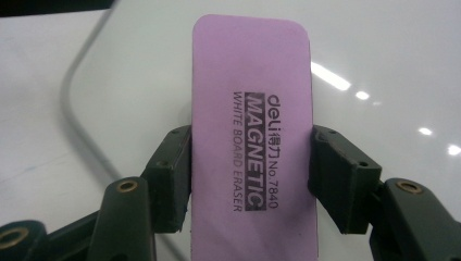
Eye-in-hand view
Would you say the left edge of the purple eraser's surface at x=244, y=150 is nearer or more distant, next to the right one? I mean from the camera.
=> nearer
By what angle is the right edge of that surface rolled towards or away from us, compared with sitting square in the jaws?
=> 5° away from us
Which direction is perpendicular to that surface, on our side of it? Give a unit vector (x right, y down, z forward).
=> x=0.10, y=-0.08, z=-0.99
